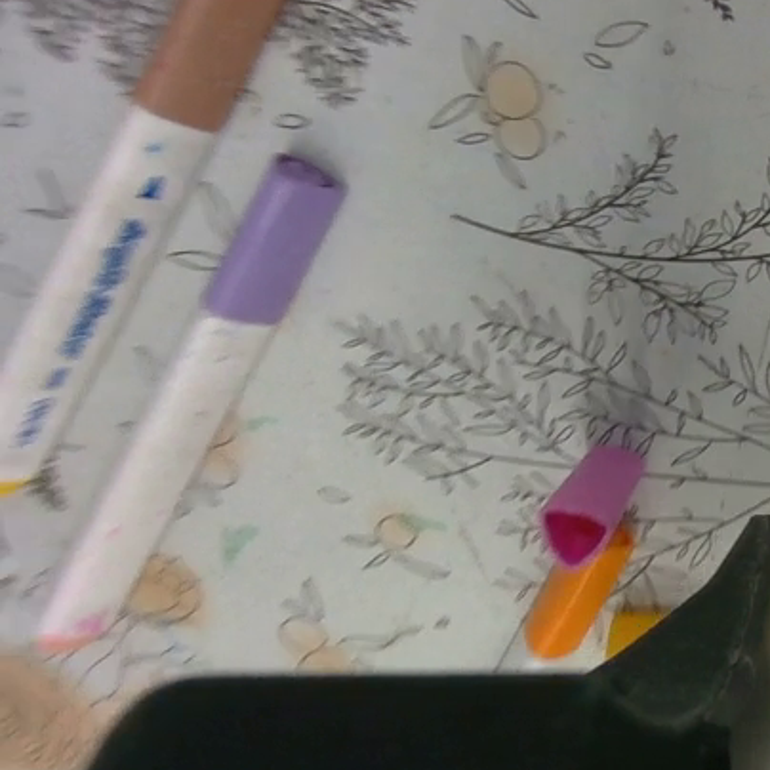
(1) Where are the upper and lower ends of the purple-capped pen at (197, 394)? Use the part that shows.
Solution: (321, 170) and (53, 651)
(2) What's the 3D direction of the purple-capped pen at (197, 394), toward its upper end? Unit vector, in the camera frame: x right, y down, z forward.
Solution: x=0.44, y=-0.76, z=-0.48
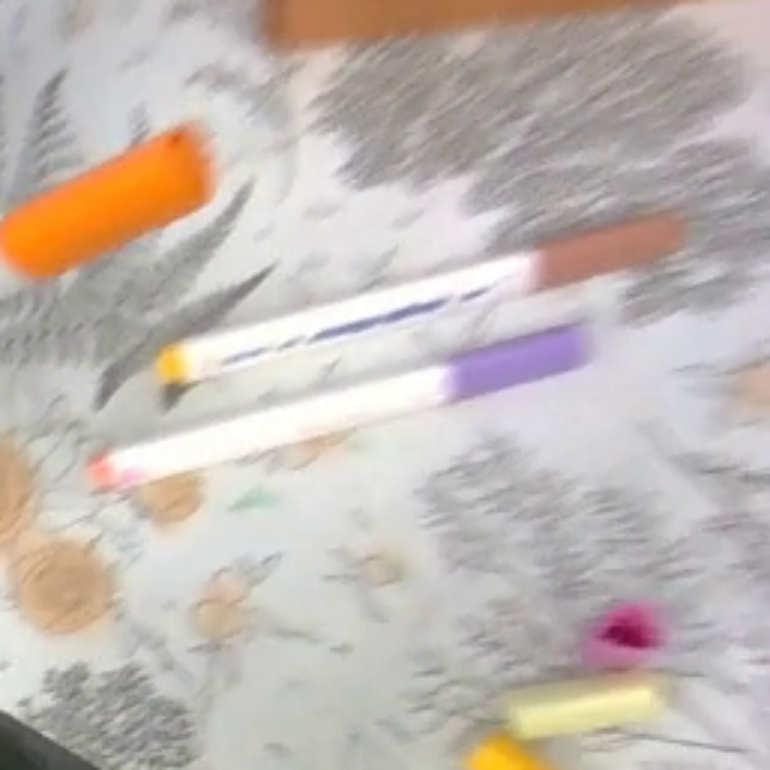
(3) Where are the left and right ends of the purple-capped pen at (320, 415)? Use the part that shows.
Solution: (90, 476) and (591, 343)
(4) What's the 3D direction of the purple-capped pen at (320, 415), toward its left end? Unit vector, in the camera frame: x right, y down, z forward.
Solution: x=-0.96, y=0.26, z=-0.12
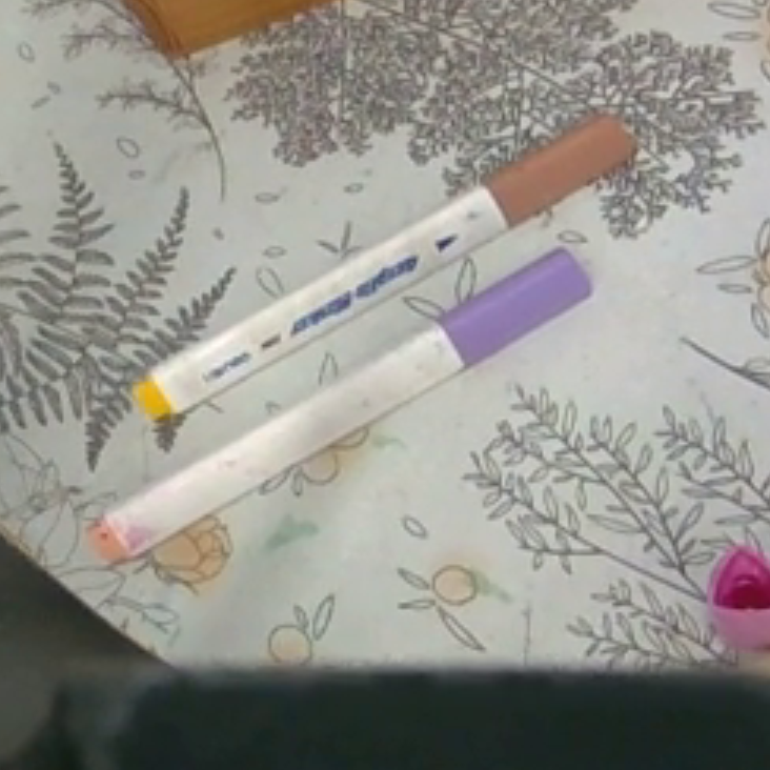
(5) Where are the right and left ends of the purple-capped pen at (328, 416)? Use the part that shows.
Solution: (583, 270) and (95, 548)
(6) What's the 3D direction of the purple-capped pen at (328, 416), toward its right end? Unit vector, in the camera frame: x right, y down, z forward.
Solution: x=0.85, y=-0.53, z=0.03
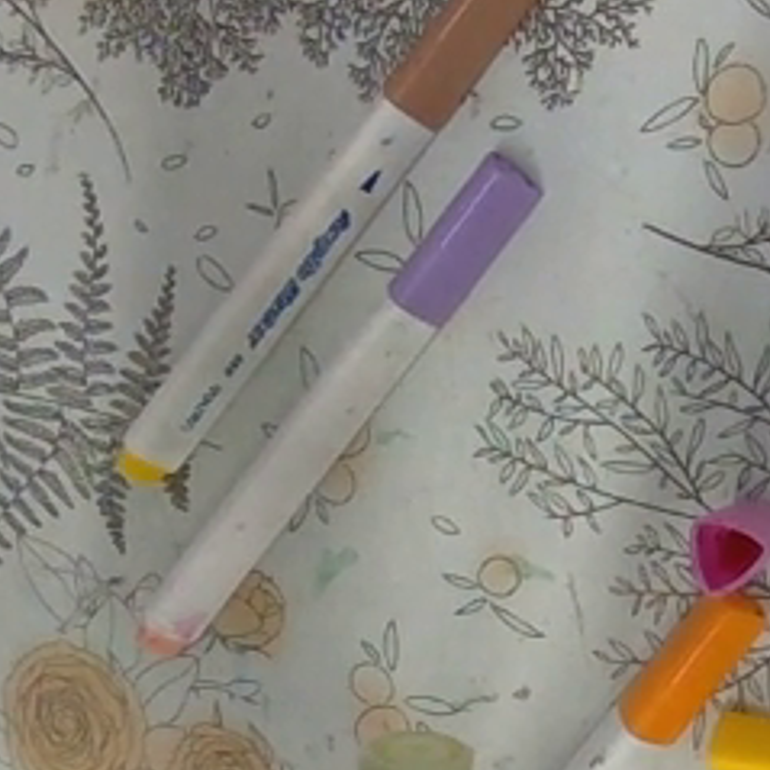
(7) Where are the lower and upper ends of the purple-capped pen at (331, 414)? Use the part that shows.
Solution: (146, 647) and (525, 173)
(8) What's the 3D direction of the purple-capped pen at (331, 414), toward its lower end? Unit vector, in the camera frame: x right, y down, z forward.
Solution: x=-0.61, y=0.74, z=0.29
